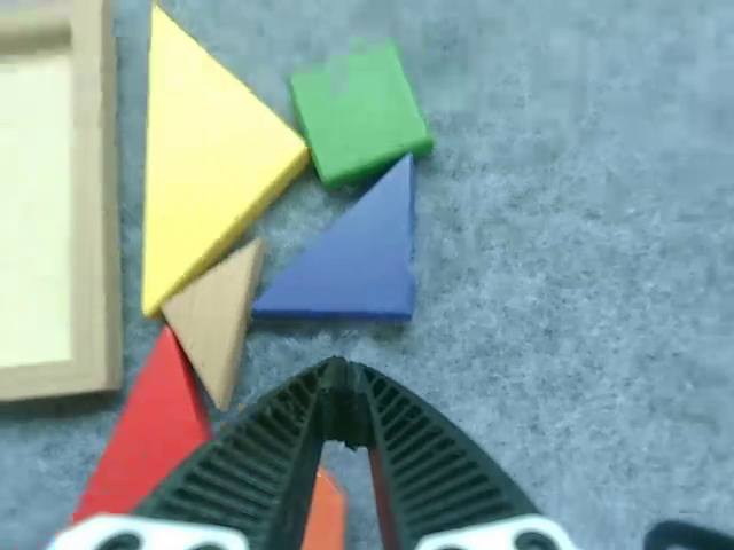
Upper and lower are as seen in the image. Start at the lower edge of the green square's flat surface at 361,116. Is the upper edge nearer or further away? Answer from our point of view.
Further away.

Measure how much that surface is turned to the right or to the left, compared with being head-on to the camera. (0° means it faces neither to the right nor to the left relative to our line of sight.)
6° left.

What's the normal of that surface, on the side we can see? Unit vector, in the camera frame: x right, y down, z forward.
x=-0.08, y=-0.21, z=-0.98

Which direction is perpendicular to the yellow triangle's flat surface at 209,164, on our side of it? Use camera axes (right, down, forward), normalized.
x=-0.06, y=-0.18, z=-0.98

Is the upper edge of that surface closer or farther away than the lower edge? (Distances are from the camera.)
Farther away.

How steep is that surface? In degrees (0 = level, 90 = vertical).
0°.

